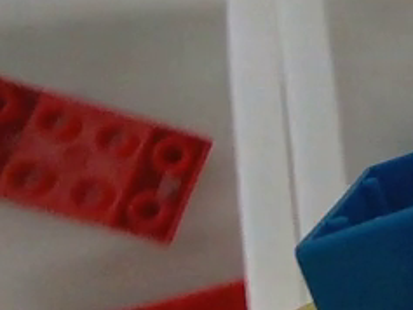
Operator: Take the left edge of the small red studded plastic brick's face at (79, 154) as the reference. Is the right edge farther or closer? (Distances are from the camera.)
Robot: Closer
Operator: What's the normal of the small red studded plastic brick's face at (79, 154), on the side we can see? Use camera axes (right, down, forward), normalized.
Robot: (-0.19, -0.13, -0.97)
